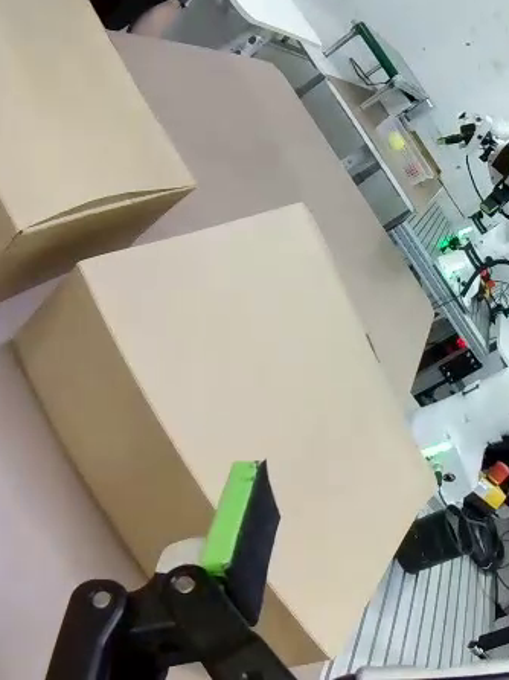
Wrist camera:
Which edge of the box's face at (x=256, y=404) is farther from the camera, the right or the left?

The right edge

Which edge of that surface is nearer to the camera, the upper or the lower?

The lower edge

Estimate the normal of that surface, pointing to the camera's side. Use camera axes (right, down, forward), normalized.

x=0.70, y=-0.41, z=-0.58

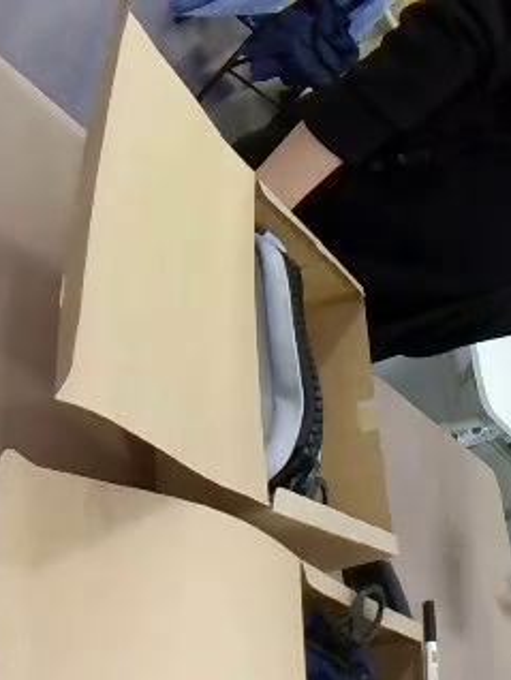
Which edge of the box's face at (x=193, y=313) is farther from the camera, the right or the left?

The right edge

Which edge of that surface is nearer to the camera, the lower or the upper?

The lower edge

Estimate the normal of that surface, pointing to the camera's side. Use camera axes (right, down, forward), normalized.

x=0.91, y=-0.24, z=-0.33

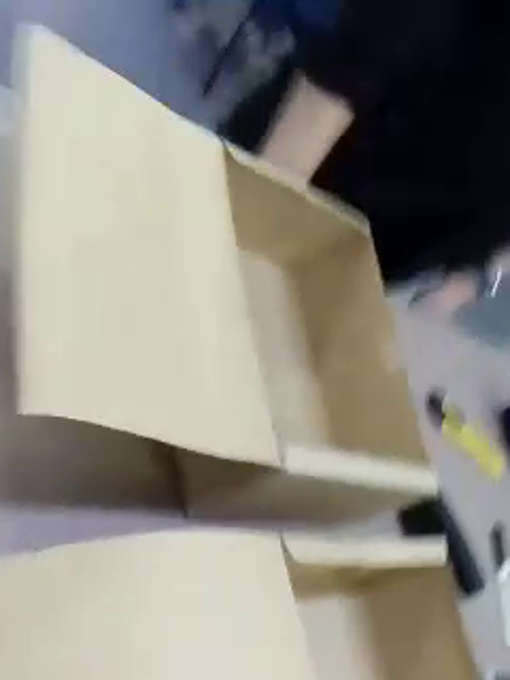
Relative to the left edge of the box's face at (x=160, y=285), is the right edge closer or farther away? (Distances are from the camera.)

Farther away

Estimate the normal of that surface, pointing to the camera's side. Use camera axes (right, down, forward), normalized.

x=0.81, y=-0.39, z=-0.44

